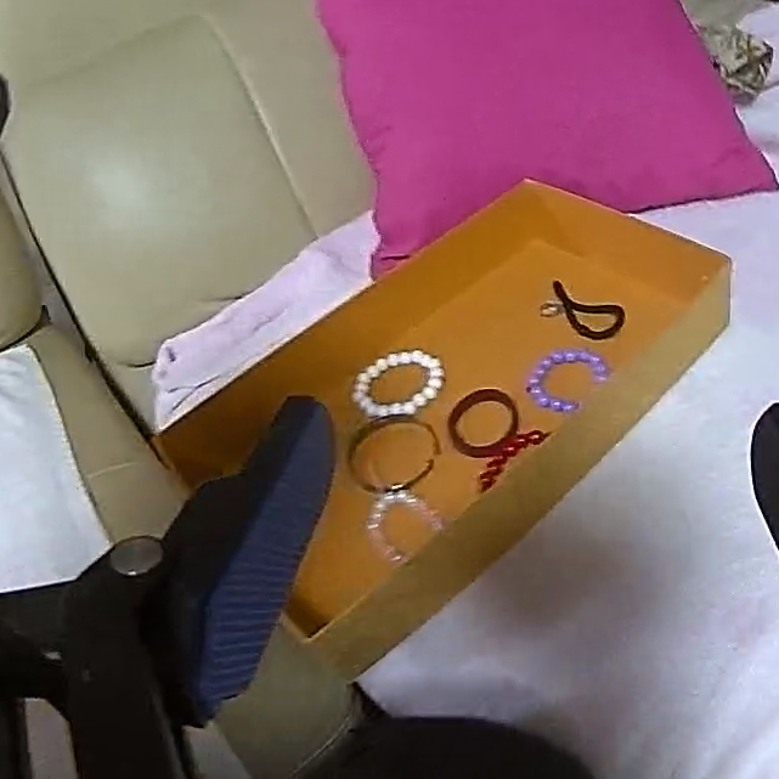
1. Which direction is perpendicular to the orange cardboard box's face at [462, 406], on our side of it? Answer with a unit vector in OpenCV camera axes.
x=-0.24, y=-0.67, z=-0.70
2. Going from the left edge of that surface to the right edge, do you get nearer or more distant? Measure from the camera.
nearer
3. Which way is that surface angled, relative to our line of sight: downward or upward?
up
